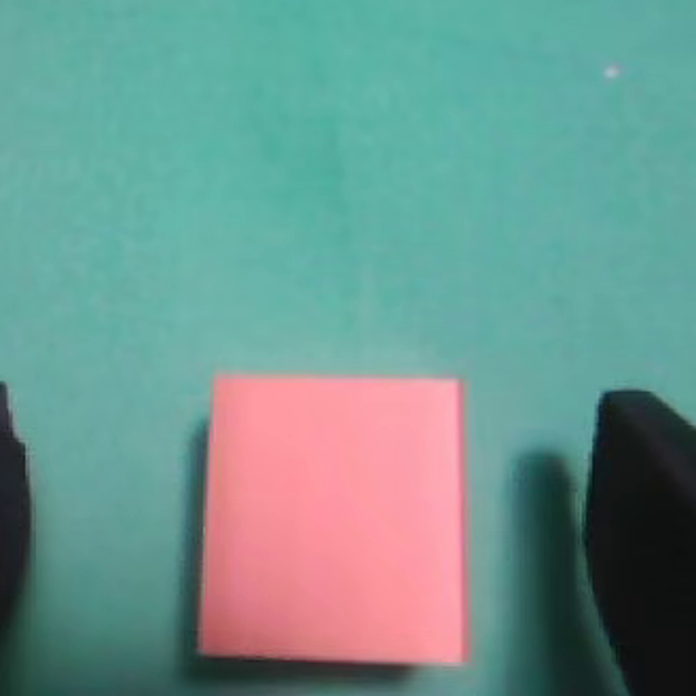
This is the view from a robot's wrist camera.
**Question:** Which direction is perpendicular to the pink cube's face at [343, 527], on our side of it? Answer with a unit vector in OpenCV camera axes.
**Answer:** x=-0.02, y=-0.03, z=-1.00

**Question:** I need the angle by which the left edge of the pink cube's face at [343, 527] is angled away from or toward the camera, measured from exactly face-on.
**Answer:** Away from the camera by 1°.

